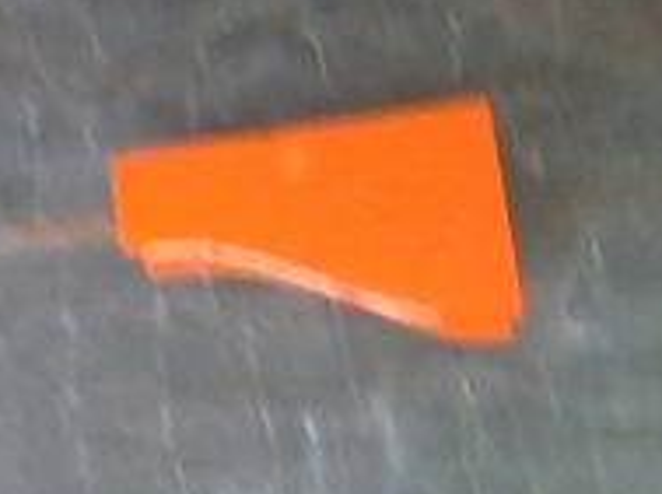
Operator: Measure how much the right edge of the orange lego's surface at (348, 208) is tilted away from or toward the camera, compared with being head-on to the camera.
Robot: Toward the camera by 2°
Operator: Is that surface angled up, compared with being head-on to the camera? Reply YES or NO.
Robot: YES
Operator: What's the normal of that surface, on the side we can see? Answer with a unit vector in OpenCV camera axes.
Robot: x=-0.04, y=-0.15, z=-0.99
